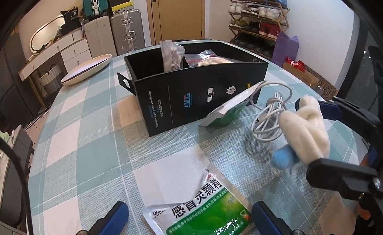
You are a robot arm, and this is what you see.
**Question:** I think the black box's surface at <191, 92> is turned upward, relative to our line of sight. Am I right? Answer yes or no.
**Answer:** No.

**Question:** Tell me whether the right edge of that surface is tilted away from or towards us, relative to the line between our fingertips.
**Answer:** Away.

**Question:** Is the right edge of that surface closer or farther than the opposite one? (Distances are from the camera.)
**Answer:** Farther.

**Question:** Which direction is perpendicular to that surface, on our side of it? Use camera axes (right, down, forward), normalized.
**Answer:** x=0.45, y=0.58, z=-0.68

